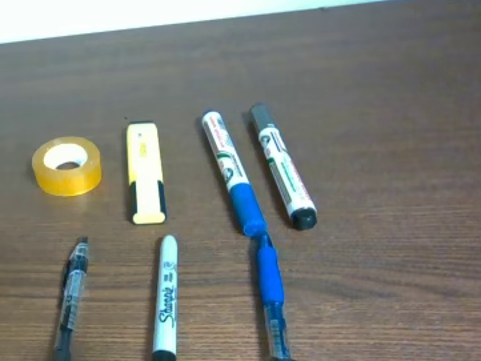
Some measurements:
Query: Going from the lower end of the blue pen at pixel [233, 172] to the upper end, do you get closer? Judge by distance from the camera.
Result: No
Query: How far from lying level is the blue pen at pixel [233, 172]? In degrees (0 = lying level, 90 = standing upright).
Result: 2 degrees
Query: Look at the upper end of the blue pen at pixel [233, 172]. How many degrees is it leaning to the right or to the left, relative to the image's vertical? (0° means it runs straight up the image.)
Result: 22 degrees to the left
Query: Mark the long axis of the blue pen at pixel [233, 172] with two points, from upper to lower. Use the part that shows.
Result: [208, 111] and [258, 235]
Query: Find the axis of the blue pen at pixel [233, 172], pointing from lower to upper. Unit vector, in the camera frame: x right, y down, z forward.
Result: (-0.26, -0.67, 0.70)
